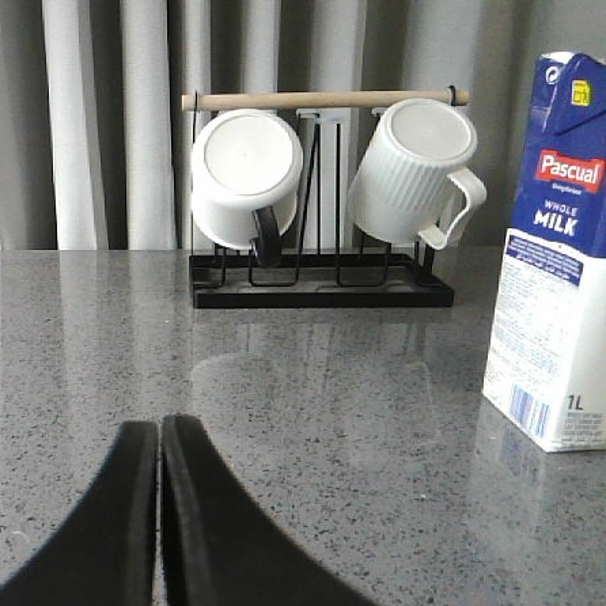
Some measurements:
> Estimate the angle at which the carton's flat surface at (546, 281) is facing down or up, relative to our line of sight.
0°
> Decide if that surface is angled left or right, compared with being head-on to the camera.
Left
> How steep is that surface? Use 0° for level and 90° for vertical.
87°
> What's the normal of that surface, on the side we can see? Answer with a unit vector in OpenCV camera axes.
(-0.95, 0.01, -0.31)
